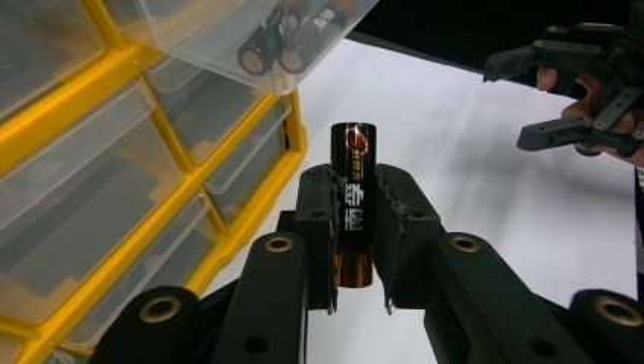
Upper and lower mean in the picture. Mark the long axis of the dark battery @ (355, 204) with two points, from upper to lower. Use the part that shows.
(355, 123) and (354, 287)
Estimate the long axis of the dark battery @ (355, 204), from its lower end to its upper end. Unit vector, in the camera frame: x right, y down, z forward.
(-0.01, -1.00, -0.07)
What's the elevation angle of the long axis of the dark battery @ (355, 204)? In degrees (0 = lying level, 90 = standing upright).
40 deg
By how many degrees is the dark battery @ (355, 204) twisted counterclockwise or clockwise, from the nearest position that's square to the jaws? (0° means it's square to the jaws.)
0 deg
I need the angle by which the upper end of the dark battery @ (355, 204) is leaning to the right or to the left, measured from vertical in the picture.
0 deg
